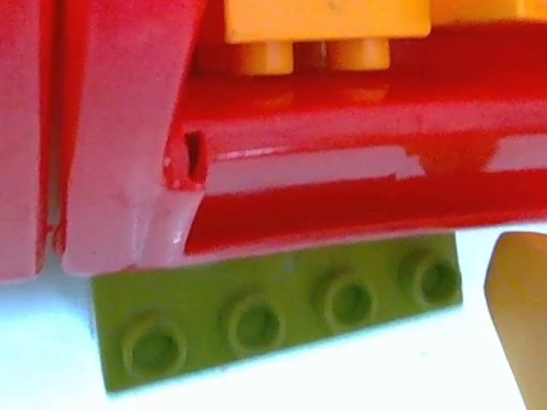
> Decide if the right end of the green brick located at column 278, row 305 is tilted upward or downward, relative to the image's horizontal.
Upward.
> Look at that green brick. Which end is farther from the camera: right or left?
The right end.
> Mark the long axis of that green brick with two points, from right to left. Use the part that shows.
column 464, row 266 and column 98, row 341
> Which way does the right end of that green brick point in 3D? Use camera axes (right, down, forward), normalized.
x=0.93, y=-0.17, z=0.33
